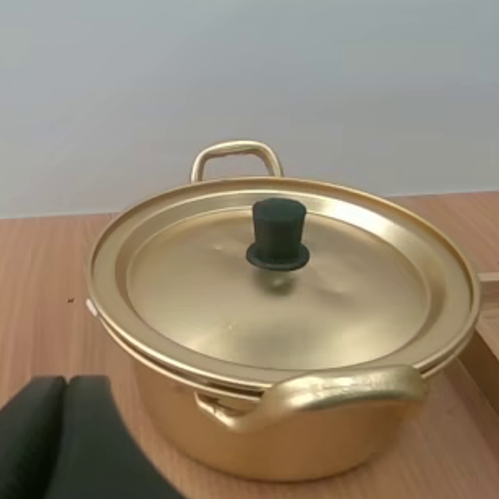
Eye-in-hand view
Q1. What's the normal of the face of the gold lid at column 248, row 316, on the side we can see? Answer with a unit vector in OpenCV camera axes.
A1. x=0.04, y=-0.85, z=-0.52

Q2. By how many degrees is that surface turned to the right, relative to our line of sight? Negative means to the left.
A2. 5

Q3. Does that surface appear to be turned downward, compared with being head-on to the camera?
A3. No.

